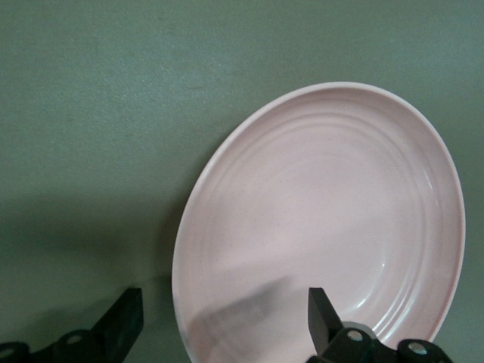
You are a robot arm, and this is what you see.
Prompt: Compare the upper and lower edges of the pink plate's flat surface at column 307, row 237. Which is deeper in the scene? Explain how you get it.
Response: Normal (right, down, forward): x=0.33, y=0.07, z=-0.94
Result: The lower edge

